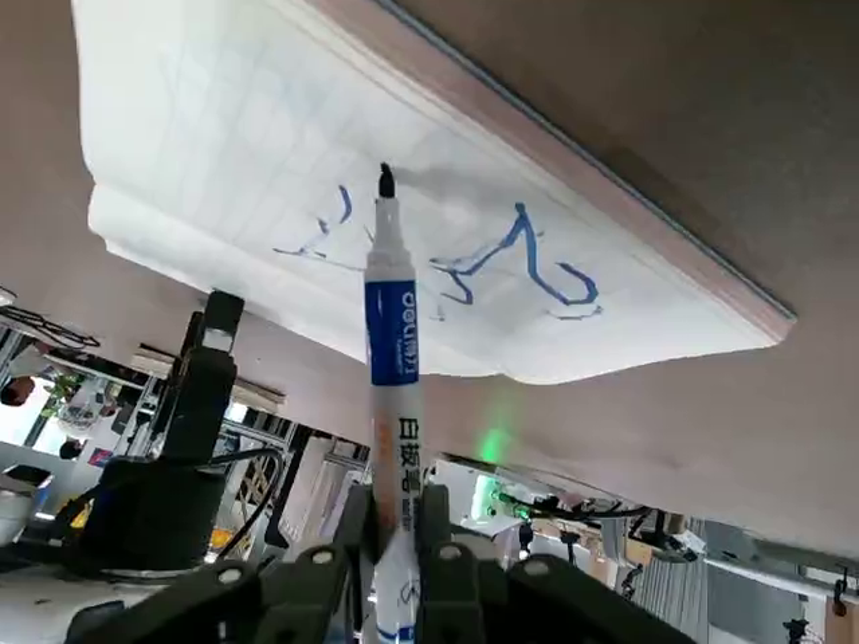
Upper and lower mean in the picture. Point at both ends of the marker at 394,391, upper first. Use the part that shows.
387,164 and 403,642

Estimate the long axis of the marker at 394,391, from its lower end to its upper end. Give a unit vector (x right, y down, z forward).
[-0.03, -1.00, -0.06]

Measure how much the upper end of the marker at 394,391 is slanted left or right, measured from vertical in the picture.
Left by 2 deg

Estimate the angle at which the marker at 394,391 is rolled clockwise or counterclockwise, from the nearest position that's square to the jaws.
Counterclockwise by 1 deg

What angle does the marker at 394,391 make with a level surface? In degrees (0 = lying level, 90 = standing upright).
61 deg

